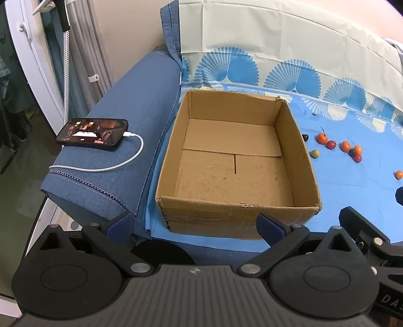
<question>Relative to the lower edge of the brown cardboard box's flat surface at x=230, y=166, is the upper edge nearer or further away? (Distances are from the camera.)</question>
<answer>further away</answer>
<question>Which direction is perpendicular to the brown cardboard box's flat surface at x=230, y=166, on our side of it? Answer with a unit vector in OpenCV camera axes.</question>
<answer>(0.00, -0.63, -0.78)</answer>
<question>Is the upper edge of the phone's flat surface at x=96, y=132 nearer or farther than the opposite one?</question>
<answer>farther</answer>
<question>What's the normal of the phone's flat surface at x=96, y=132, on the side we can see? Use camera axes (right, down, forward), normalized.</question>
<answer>(0.08, -0.62, -0.78)</answer>
